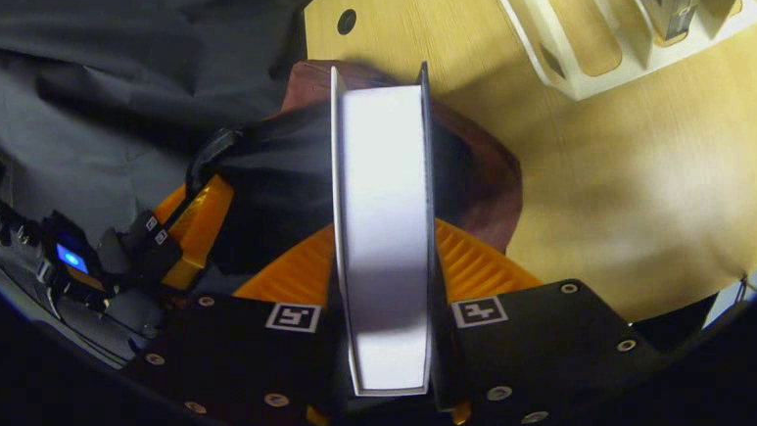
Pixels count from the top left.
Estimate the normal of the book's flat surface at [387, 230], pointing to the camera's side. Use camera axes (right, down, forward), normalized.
x=-0.05, y=0.10, z=-0.99
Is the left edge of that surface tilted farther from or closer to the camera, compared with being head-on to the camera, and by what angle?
1° farther from the camera
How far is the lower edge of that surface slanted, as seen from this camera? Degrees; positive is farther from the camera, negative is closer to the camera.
10
